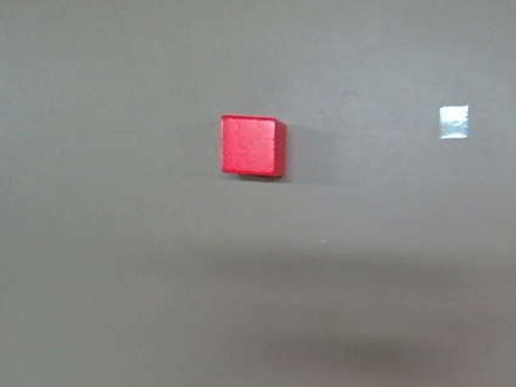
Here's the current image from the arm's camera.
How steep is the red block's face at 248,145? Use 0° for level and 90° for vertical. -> 4°
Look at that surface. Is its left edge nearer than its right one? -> no
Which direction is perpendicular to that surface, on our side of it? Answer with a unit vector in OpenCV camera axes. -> [-0.25, 0.12, -0.96]
